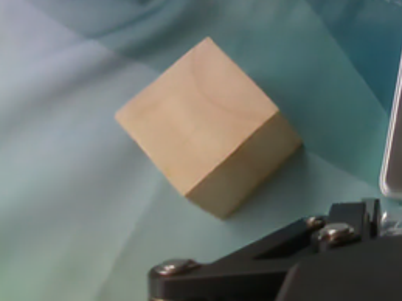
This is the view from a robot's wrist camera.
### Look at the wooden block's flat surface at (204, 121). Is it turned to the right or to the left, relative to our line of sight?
left

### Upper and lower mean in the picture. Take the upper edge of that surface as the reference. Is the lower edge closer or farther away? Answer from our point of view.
closer

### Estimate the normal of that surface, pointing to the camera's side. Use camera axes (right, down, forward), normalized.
x=-0.32, y=-0.27, z=-0.91

